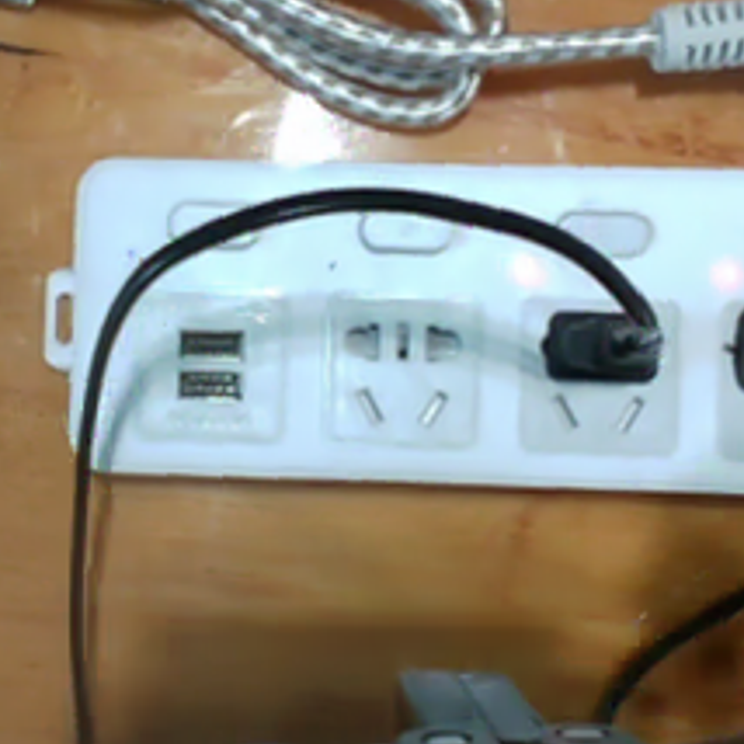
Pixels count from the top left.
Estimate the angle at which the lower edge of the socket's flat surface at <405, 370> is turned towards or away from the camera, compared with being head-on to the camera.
3 deg away
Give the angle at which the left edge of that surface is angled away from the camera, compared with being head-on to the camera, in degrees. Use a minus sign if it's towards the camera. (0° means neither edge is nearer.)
-5
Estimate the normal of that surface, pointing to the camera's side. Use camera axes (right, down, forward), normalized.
x=0.06, y=0.05, z=-1.00
